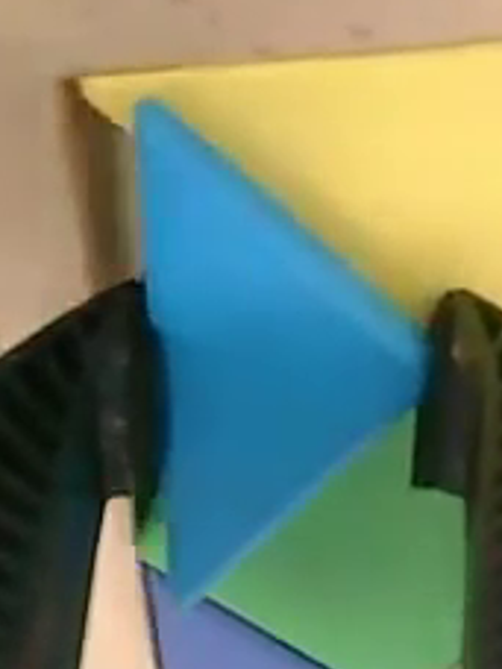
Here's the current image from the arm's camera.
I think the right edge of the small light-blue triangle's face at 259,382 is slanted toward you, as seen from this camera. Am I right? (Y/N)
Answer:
Y
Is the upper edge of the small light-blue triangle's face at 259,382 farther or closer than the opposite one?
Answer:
closer
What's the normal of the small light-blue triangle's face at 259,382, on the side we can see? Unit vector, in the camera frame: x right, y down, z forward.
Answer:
[-0.14, 0.48, -0.87]
